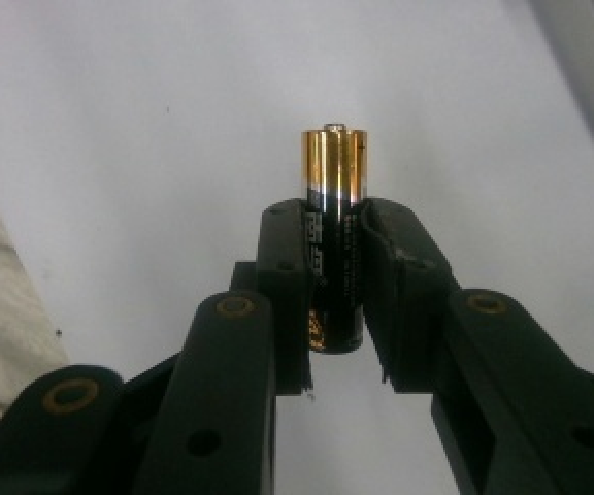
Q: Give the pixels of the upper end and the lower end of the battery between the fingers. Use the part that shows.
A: x=336, y=124 and x=337, y=351
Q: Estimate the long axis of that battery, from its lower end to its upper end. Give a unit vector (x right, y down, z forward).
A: [-0.03, -0.94, -0.35]
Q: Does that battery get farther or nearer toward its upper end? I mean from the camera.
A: nearer
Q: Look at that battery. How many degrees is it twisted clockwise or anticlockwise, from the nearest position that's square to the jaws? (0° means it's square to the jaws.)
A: 2 degrees anticlockwise
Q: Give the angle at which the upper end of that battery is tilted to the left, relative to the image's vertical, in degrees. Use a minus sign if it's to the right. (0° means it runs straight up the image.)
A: 0
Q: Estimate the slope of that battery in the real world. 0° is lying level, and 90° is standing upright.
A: 16 degrees
